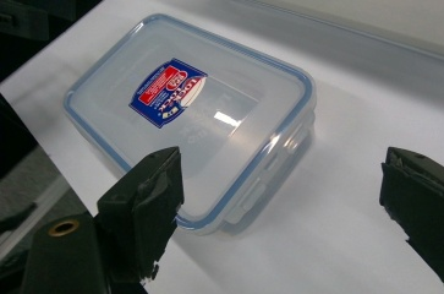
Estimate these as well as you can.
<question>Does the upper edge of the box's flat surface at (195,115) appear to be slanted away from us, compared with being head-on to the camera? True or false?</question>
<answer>true</answer>
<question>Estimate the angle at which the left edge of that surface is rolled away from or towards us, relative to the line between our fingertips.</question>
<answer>away by 15 degrees</answer>
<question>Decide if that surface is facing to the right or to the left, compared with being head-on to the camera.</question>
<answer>left</answer>
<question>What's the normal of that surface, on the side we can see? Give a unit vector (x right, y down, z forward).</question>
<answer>(-0.37, -0.44, -0.82)</answer>
